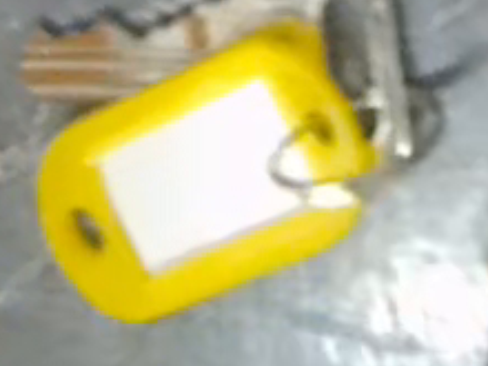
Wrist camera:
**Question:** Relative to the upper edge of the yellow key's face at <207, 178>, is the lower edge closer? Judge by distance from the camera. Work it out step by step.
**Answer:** Normal (right, down, forward): [-0.57, 0.48, -0.67]
Result: no

